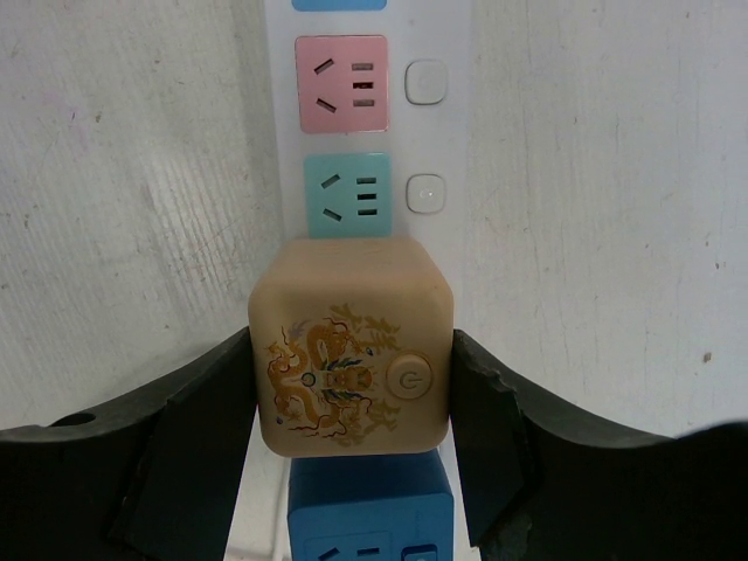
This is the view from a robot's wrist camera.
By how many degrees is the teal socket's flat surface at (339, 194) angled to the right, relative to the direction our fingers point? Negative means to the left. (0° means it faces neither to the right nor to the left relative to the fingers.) 6
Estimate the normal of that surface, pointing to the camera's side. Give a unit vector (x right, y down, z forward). x=0.09, y=0.30, z=-0.95
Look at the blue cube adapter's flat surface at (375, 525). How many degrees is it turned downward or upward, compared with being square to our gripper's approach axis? Up by 35 degrees.
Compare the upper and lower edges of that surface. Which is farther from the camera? Lower.
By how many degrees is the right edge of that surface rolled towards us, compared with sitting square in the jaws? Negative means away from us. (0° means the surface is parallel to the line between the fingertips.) -5
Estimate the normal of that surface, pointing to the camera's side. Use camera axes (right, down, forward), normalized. x=0.09, y=0.27, z=-0.96
